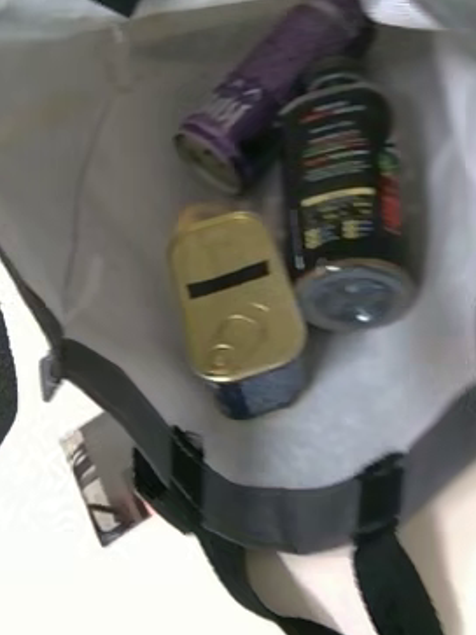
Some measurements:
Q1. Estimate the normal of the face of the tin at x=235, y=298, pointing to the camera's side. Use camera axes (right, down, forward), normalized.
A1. [-0.21, -0.52, -0.83]

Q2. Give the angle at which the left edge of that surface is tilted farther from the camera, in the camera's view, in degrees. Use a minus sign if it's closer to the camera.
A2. 15

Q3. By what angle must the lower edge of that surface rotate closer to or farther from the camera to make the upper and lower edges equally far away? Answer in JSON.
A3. {"turn": "farther", "degrees": 34}

